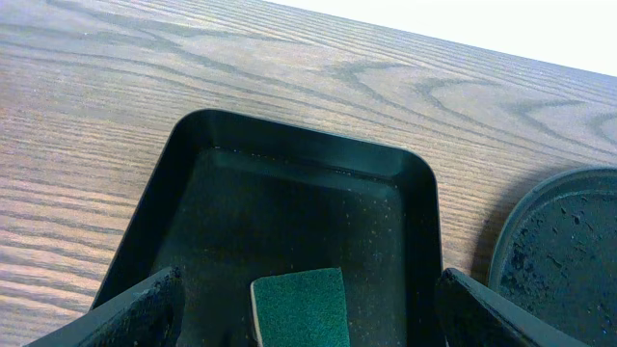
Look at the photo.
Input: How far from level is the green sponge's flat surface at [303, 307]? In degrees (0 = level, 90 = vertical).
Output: 5°
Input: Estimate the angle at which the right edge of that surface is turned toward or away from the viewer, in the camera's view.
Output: 9° away
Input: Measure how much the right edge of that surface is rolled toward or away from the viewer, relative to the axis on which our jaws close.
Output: 10° away
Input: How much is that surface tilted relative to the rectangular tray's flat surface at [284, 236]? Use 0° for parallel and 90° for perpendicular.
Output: 4°
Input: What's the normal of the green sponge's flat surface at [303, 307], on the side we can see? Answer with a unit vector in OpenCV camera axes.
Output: x=0.18, y=-0.45, z=-0.88
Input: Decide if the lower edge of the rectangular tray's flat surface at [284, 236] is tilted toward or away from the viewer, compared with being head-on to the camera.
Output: Toward
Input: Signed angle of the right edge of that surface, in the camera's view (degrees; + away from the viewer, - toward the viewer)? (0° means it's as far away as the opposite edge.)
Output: 5
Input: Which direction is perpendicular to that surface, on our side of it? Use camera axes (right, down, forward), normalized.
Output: x=0.15, y=-0.51, z=-0.85
